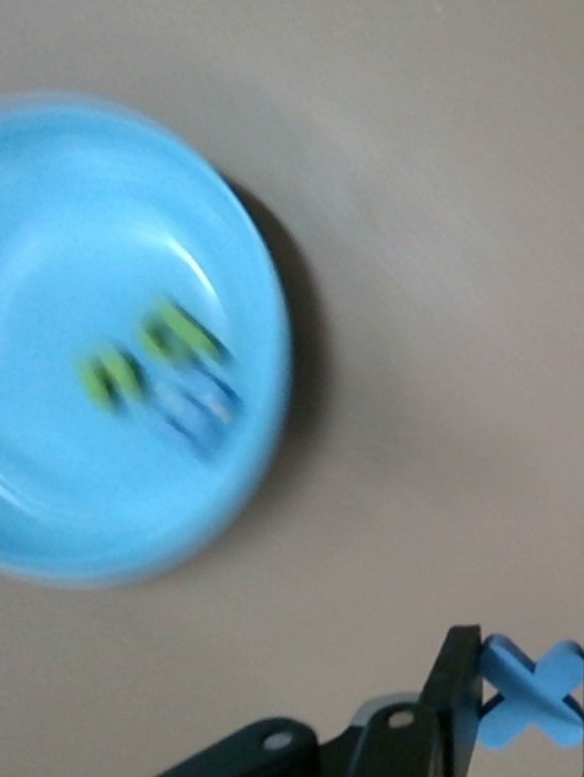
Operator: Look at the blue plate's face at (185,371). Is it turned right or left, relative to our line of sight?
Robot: Left
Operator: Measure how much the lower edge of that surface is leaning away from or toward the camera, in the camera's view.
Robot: Toward by 4°
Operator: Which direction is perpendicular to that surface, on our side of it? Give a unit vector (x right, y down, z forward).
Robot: [-0.47, -0.04, -0.88]
